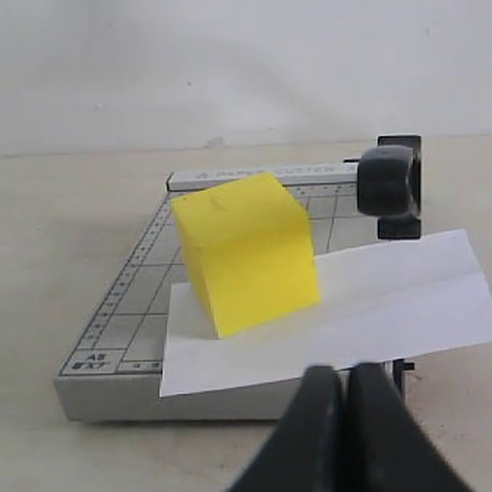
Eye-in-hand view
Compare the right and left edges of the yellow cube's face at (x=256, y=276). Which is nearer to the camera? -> left
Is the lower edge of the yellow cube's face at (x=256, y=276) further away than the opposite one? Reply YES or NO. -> YES
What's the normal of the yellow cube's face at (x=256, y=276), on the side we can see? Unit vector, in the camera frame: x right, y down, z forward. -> (0.31, 0.48, -0.82)
